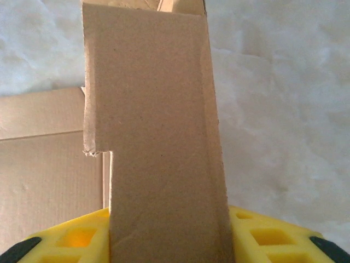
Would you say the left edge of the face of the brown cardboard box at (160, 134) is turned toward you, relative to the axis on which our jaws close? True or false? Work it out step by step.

Normal (right, down, forward): [0.21, -0.19, -0.96]
Line between the fingertips: [1.00, 0.00, 0.00]
Result: True.

